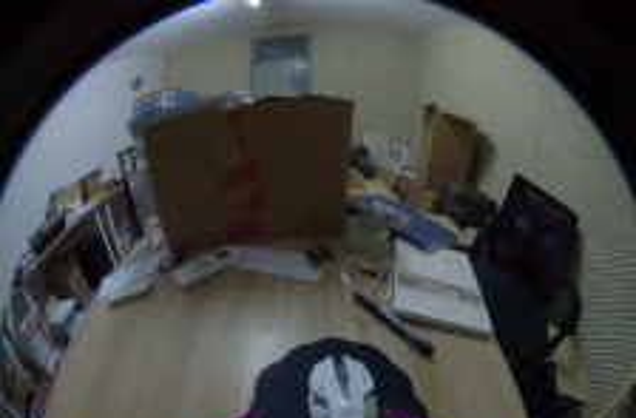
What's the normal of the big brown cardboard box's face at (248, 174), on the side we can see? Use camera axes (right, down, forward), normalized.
x=0.16, y=0.36, z=-0.92
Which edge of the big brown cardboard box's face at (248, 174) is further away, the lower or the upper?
Lower.
